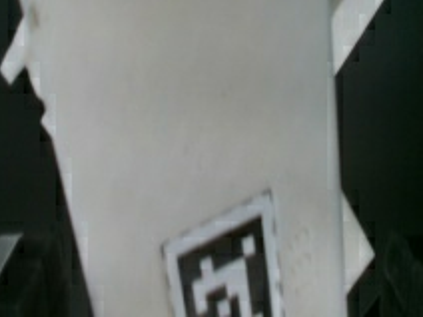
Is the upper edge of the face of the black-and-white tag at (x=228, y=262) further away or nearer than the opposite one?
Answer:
nearer
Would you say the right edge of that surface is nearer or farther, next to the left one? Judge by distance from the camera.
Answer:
farther
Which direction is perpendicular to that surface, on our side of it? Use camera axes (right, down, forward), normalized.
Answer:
(0.14, 0.41, -0.90)
